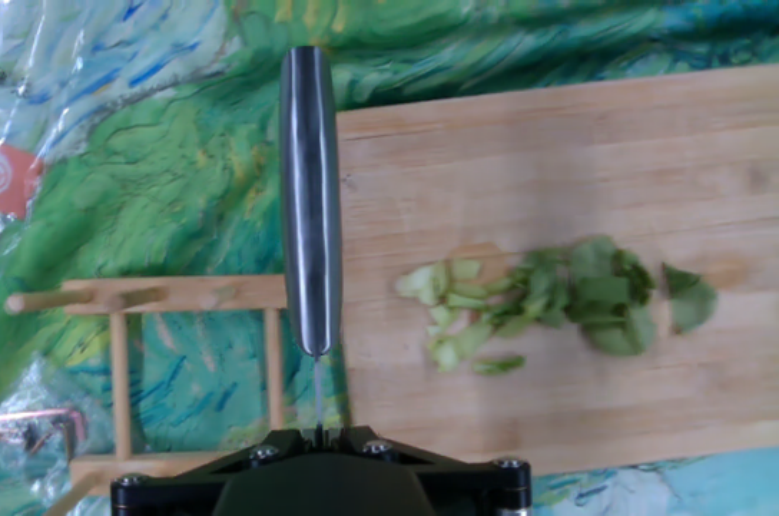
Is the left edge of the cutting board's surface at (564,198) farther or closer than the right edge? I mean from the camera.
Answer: Closer
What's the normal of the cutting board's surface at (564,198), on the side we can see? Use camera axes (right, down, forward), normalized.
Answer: (0.13, 0.01, -0.99)
